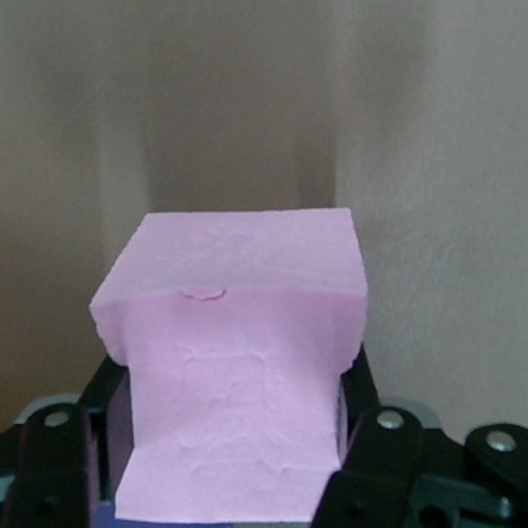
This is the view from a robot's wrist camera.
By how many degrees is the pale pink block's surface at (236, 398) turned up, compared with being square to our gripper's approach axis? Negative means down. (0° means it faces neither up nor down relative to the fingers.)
-6

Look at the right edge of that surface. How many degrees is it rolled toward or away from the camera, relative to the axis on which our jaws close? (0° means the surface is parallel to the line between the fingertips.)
toward the camera by 2°

